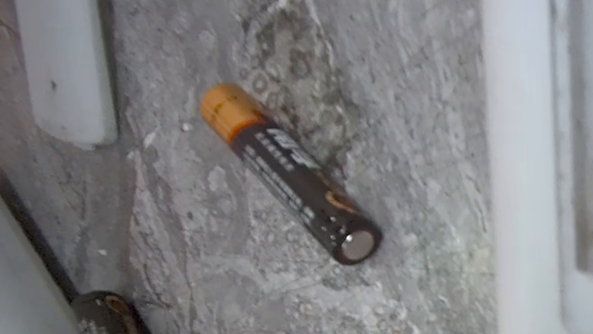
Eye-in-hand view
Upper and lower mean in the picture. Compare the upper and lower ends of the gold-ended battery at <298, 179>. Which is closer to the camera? Lower
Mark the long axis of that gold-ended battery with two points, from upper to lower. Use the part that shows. <210, 88> and <370, 255>
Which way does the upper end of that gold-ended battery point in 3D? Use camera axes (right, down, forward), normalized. (-0.49, -0.54, 0.68)
